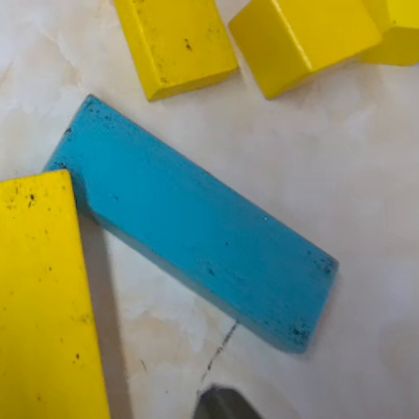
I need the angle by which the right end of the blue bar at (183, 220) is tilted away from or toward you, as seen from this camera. away by 14°
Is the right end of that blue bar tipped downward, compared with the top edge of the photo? yes
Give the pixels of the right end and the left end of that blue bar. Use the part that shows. (322, 324) and (64, 131)
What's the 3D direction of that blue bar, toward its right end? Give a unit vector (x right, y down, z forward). [0.79, 0.56, 0.25]
